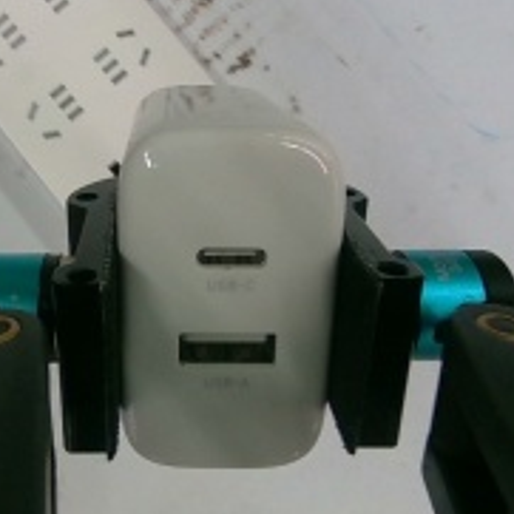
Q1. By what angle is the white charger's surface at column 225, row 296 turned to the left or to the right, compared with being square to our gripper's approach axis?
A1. 0°

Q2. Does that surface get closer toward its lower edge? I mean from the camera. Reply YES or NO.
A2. NO

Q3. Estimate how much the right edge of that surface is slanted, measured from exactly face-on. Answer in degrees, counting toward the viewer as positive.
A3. -7

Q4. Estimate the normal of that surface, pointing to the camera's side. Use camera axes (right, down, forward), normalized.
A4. x=0.17, y=0.35, z=-0.92

